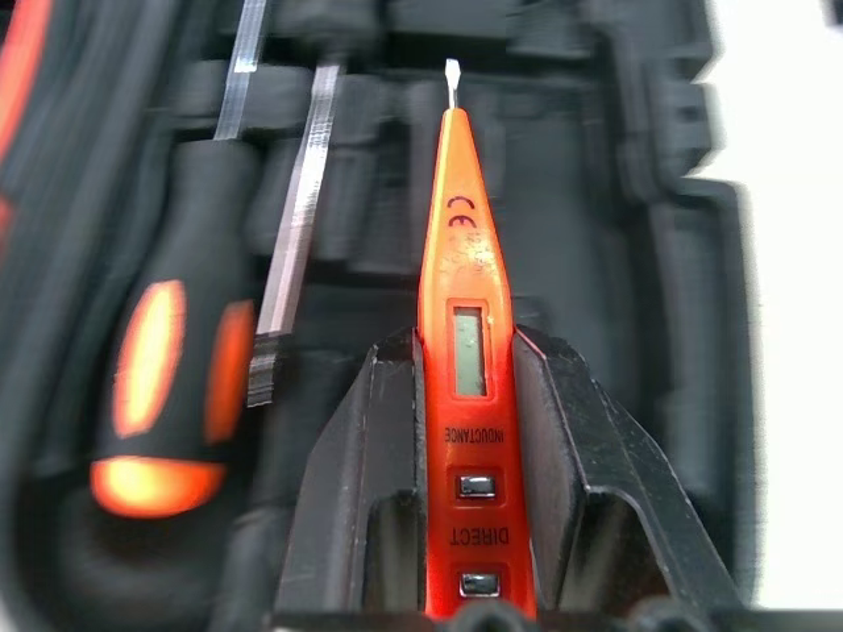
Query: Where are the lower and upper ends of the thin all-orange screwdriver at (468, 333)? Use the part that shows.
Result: (486, 616) and (449, 59)
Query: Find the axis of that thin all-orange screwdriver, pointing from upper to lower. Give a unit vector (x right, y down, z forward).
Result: x=0.03, y=0.92, z=-0.39
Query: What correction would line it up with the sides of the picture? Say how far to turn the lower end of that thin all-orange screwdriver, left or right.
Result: turn it left by 4 deg
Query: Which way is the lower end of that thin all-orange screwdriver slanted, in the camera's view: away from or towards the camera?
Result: towards
